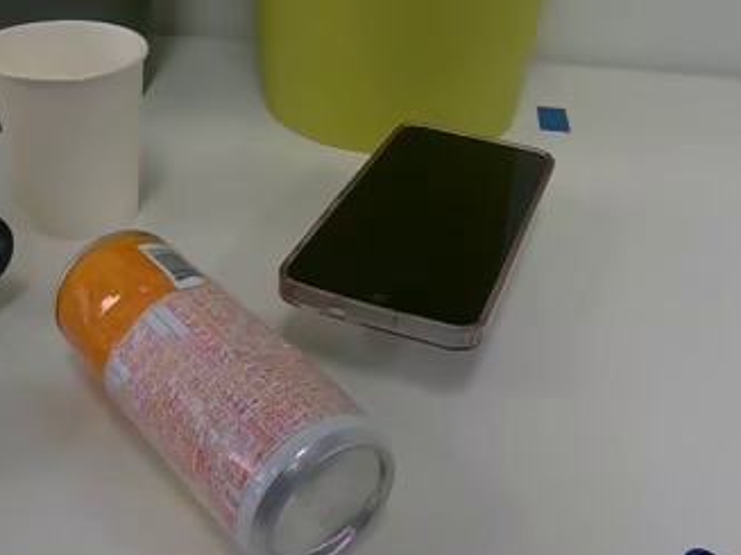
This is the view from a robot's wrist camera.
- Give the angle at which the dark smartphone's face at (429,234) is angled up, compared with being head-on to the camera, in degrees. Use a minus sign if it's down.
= 59
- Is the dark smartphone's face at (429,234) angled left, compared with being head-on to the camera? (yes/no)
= no
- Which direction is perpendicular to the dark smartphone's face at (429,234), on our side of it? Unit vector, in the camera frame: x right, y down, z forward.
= [0.08, -0.83, -0.55]
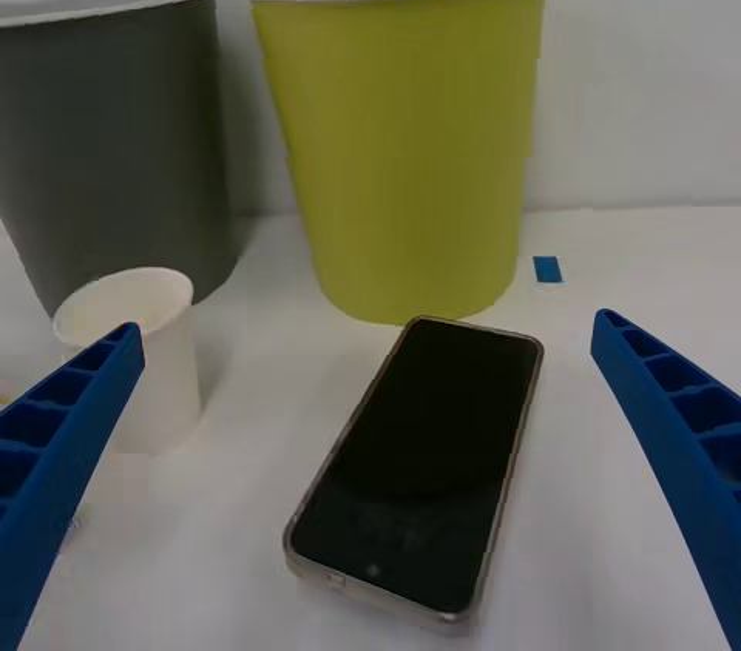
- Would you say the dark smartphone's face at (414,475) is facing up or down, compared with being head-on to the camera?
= up
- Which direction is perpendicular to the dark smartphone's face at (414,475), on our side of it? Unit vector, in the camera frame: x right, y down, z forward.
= [-0.07, -0.80, -0.60]
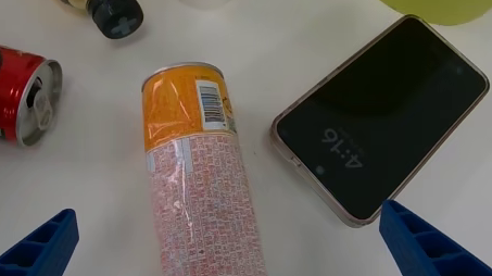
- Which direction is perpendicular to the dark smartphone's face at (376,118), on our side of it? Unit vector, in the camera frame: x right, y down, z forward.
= [0.22, -0.39, -0.89]
